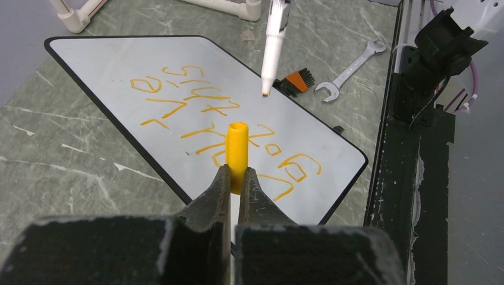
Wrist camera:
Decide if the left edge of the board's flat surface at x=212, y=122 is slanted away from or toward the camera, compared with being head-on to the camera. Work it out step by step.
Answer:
Normal (right, down, forward): (0.35, -0.72, -0.60)
Result: toward
